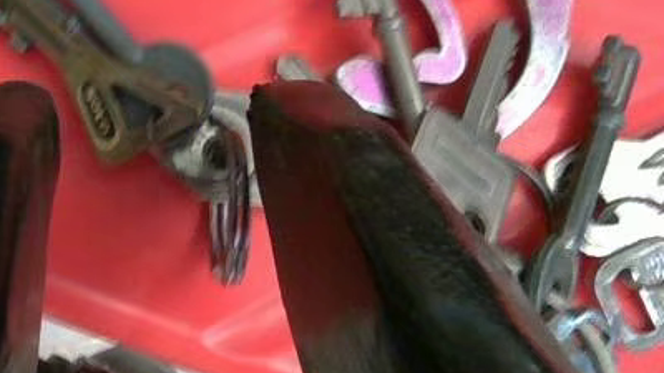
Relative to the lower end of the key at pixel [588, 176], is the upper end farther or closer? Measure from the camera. farther
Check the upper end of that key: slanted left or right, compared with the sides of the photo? right
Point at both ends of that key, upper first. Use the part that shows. [632, 38] and [545, 310]
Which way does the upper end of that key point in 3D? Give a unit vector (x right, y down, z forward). [0.37, -0.89, 0.24]
